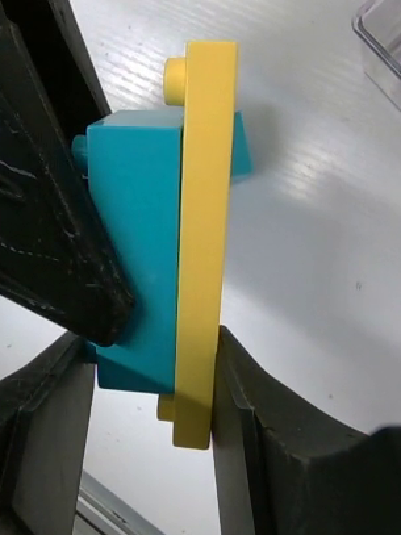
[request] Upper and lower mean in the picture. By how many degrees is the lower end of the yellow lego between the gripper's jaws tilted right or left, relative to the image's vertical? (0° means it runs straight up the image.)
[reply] 4 degrees left.
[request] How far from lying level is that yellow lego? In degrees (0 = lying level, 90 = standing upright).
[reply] 9 degrees.
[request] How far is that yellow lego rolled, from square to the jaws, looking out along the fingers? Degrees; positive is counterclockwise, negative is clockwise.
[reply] -3
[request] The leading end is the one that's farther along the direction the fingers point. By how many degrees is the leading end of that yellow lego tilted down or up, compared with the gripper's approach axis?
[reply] 56 degrees up.
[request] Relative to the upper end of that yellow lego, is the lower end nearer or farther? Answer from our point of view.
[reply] Farther.
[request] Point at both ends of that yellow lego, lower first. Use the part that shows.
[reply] (188,447) and (213,42)
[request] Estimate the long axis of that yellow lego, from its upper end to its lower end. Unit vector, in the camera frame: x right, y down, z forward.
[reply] (-0.06, 0.96, 0.26)
